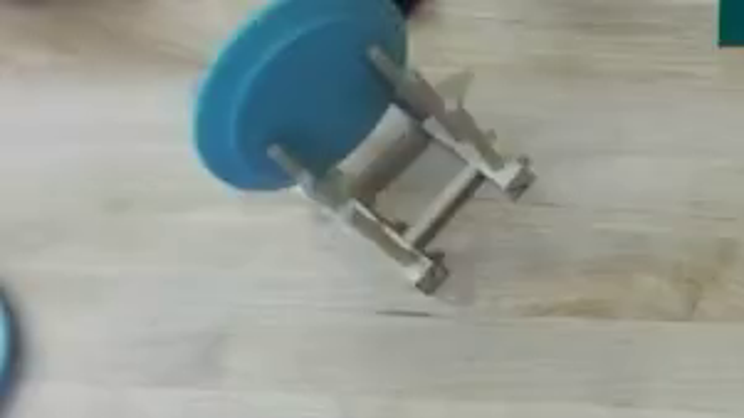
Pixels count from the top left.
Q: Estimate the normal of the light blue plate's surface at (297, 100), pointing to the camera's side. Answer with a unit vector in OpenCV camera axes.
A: [0.65, 0.60, -0.47]
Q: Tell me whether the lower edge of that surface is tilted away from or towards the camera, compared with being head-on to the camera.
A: away
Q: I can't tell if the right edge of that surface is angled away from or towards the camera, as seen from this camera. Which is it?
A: away
